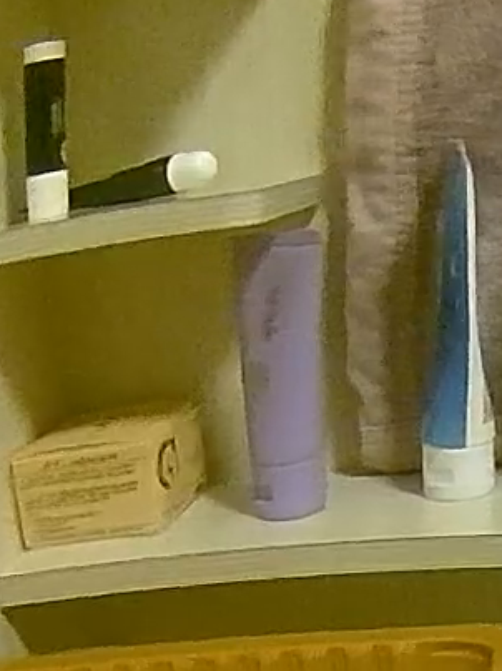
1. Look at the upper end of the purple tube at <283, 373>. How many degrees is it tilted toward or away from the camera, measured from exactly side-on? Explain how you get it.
Ends: upper <280, 229>; lower <291, 518>
Axis, lower to upper (right, down, forward): x=-0.08, y=-0.99, z=-0.10
Result: Toward by 8°.
